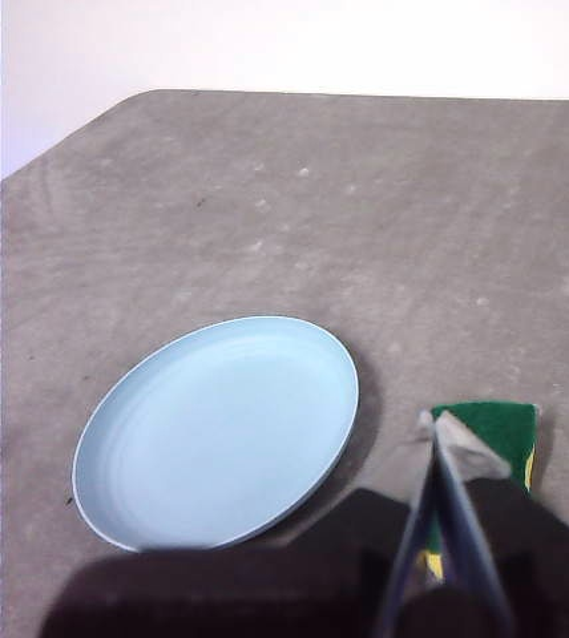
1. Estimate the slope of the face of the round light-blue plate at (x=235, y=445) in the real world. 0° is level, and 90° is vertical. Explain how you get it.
Normal (right, down, forward): [-0.30, -0.70, -0.65]
Up: [-0.31, -0.71, -0.63]
Result: 2 deg
